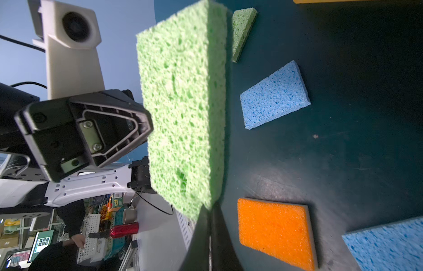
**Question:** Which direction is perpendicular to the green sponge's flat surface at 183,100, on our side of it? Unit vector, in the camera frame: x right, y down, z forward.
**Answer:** x=-0.64, y=0.24, z=-0.73

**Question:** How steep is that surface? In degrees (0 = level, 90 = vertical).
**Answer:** 24°

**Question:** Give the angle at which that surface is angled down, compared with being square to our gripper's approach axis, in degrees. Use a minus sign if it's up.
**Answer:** -12

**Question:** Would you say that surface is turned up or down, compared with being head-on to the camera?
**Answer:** down

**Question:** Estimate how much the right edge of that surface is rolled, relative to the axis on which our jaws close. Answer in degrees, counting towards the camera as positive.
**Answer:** 42

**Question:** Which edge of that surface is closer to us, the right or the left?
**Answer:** the right edge

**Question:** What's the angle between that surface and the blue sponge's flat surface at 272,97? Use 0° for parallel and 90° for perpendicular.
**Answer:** 24°

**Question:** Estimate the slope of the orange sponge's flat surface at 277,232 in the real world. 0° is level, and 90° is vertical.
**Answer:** 2°

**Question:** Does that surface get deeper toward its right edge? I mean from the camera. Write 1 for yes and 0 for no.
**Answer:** 0

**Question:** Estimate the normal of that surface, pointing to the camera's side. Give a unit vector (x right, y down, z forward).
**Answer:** x=-0.78, y=-0.17, z=-0.61

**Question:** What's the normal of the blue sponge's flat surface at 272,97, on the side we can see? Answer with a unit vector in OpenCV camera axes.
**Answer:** x=-0.78, y=-0.14, z=-0.61

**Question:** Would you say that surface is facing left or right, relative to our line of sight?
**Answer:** left

